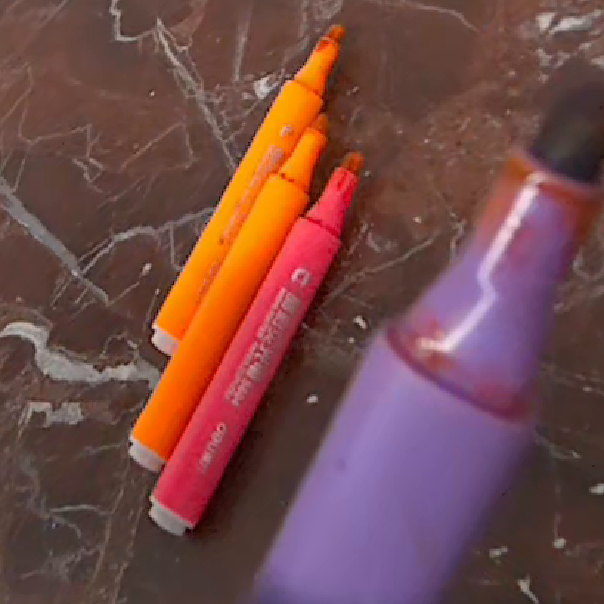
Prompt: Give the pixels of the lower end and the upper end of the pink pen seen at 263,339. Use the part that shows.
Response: 164,529 and 358,155

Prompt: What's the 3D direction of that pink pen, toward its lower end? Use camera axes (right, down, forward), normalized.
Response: x=-0.49, y=0.87, z=-0.11

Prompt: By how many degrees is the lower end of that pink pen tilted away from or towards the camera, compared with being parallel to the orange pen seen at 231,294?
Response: 1 degree away from the camera.

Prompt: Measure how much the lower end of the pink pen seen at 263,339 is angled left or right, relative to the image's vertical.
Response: 27 degrees left.

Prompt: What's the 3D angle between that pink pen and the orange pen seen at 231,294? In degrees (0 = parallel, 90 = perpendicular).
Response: 1 degree.

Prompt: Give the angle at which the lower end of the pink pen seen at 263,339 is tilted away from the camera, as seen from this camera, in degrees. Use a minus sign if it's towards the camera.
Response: -4

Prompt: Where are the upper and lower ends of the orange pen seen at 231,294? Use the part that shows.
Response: 319,128 and 140,465

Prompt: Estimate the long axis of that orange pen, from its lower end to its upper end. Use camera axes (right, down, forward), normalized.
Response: x=0.49, y=-0.87, z=0.12

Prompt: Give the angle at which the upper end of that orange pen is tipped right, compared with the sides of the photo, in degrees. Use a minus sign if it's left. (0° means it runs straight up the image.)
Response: 28

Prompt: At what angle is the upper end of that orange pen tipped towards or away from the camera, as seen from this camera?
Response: 5 degrees away from the camera.

